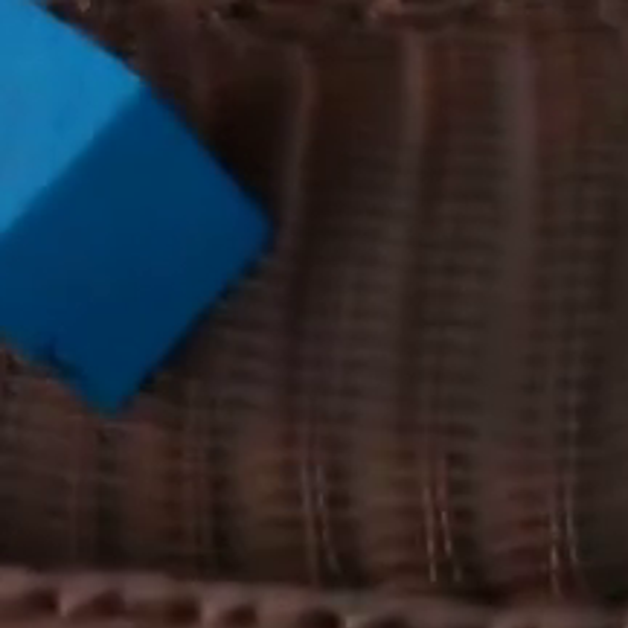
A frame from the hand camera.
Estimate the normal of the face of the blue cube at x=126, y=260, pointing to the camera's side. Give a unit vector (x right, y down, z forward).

[0.64, 0.49, -0.60]

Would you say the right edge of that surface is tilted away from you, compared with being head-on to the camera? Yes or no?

Yes.

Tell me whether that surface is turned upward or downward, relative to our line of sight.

Down.

